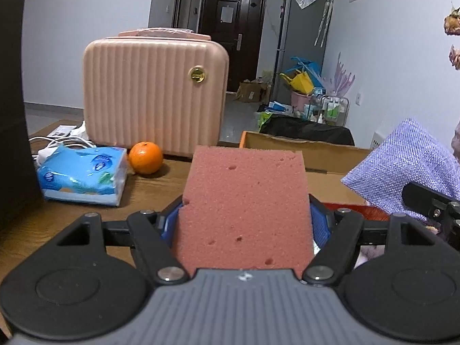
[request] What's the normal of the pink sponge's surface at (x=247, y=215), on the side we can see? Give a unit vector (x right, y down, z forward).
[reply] (-0.03, -0.67, -0.74)
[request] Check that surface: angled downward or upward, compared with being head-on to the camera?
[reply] up
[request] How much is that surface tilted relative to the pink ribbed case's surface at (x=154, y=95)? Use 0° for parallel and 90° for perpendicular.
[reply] 71 degrees
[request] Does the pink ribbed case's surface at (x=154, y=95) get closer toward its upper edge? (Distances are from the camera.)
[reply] yes
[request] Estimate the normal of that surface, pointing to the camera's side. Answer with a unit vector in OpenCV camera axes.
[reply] (-0.05, 0.48, -0.87)
